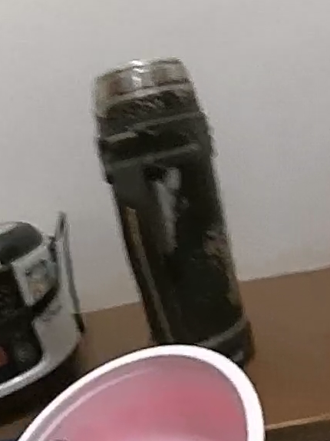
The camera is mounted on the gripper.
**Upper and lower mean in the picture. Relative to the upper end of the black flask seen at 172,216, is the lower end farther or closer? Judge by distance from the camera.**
farther

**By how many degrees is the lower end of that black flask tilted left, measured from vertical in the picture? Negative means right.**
-15

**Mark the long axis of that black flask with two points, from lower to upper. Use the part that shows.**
214,372 and 132,62

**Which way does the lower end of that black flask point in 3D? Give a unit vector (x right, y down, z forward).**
x=0.26, y=0.96, z=0.14

